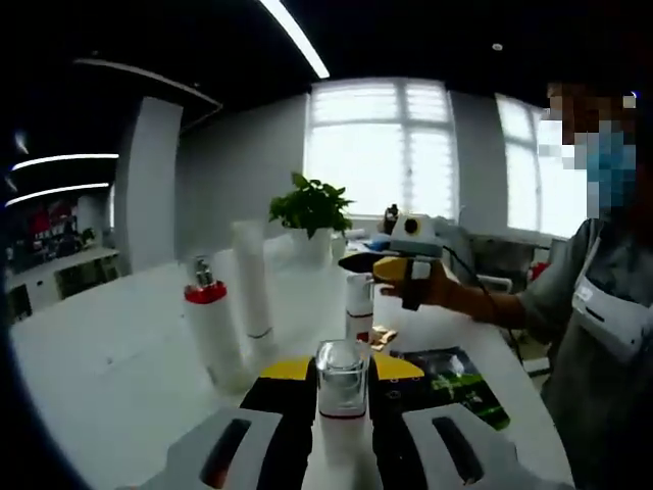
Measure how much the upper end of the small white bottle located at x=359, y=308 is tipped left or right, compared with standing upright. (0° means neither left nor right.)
2 degrees left
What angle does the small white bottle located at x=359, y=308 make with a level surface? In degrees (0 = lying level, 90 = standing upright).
87 degrees
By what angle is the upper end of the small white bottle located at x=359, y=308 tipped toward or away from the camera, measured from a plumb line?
2 degrees away
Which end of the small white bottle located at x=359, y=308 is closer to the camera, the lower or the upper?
upper
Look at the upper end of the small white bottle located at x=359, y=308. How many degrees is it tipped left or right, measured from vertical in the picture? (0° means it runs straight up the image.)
0 degrees
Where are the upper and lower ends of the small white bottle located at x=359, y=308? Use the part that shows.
x=359, y=273 and x=358, y=342
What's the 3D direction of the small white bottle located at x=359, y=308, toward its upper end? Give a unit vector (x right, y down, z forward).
x=-0.03, y=-1.00, z=-0.09
